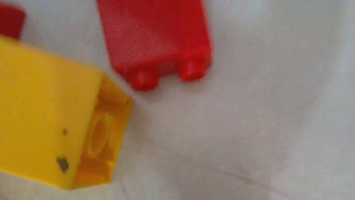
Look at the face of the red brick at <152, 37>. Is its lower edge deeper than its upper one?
no

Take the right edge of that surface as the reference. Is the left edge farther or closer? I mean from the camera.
farther

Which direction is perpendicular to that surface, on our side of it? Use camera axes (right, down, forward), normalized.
(-0.11, -0.21, -0.97)

